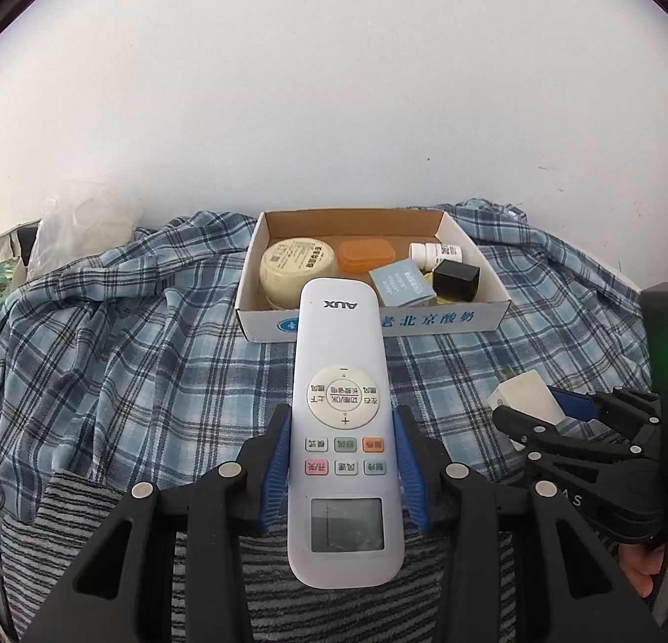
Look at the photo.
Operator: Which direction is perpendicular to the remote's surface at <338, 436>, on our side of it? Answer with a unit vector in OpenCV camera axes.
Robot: [0.03, -0.62, -0.79]
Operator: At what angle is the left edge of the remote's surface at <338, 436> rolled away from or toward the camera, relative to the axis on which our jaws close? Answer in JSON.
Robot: {"direction": "toward", "degrees": 2}
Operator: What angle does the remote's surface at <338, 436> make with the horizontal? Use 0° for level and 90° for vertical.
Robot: 8°.
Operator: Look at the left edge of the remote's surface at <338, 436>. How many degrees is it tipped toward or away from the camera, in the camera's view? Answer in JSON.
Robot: {"direction": "toward", "degrees": 2}
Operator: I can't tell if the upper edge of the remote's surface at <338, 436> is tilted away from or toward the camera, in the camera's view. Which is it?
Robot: Away.
